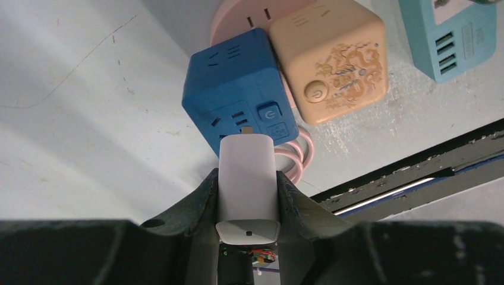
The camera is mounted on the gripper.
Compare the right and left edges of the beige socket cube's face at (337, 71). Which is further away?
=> The right edge
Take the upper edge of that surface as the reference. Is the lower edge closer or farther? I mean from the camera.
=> Farther
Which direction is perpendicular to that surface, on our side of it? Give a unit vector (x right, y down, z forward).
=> (0.11, 0.66, -0.75)
